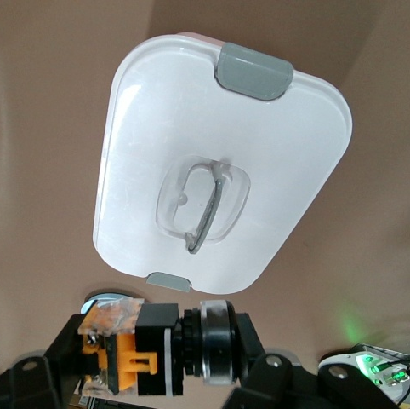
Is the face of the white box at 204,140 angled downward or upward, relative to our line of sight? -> Down.
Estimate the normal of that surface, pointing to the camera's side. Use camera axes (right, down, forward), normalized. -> [-0.02, 0.66, -0.75]
